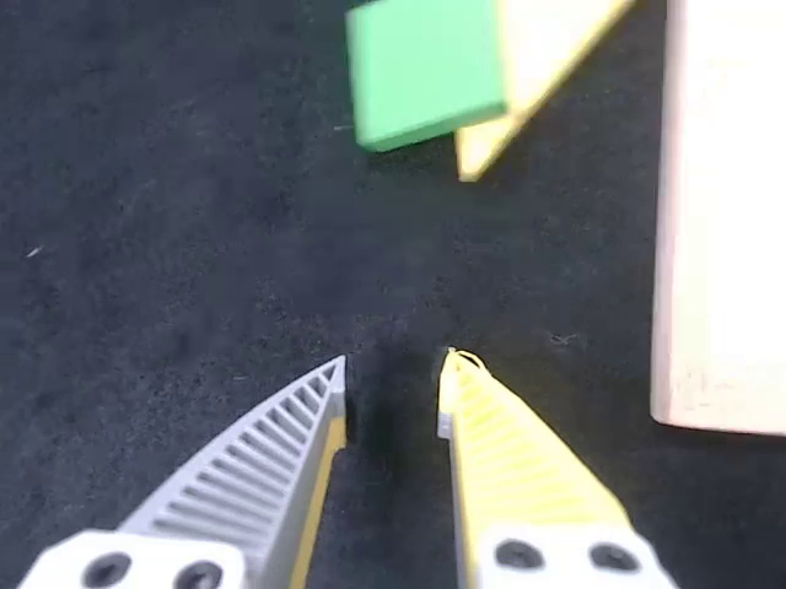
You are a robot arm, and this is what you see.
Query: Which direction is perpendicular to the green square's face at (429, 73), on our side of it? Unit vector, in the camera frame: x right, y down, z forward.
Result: x=-0.15, y=-0.09, z=-0.98
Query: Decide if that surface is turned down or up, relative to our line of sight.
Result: up
